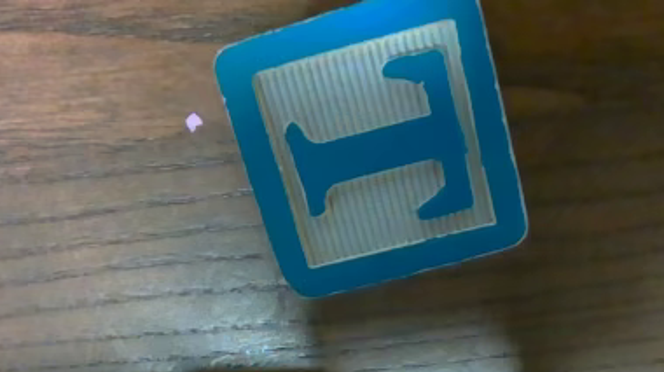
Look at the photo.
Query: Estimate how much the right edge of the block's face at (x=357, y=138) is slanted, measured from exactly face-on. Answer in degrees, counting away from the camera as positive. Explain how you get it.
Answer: Normal (right, down, forward): [-0.17, 0.09, -0.98]
Result: -7
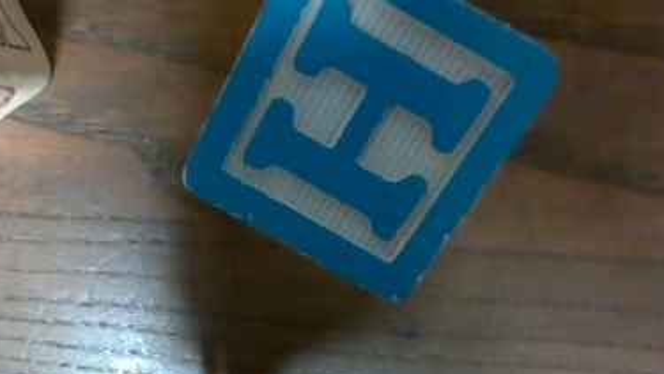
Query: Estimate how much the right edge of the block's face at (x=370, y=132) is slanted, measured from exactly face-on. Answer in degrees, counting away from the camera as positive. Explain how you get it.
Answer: Normal (right, down, forward): [0.07, 0.13, -0.99]
Result: 8
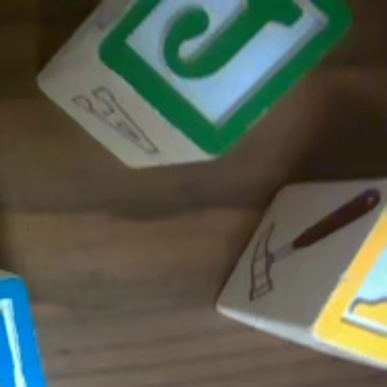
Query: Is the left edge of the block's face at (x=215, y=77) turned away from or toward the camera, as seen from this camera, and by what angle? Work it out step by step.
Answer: Normal (right, down, forward): [0.46, 0.01, -0.89]
Result: 28° toward
